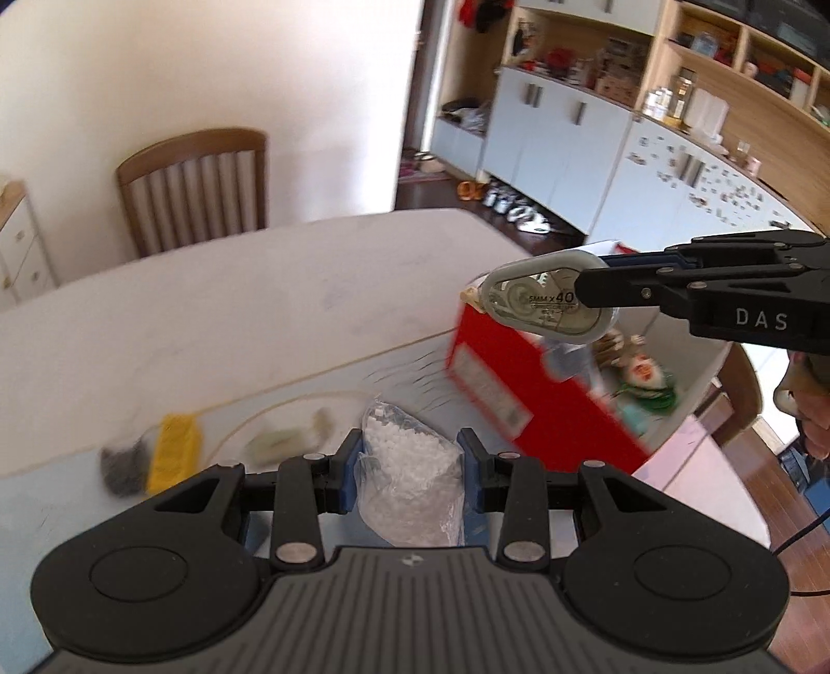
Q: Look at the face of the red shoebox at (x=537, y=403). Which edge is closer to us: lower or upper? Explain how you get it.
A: Normal (right, down, forward): x=-0.80, y=0.33, z=-0.51
Result: the upper edge
